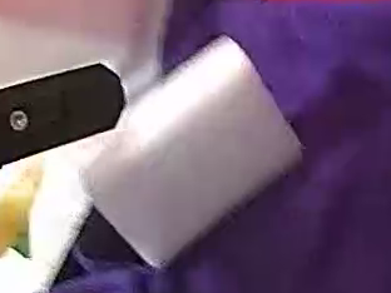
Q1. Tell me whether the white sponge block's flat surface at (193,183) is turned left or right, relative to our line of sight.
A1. right

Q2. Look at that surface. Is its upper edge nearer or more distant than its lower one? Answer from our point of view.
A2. nearer

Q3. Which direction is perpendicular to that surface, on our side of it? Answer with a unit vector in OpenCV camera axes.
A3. [0.29, 0.54, -0.79]

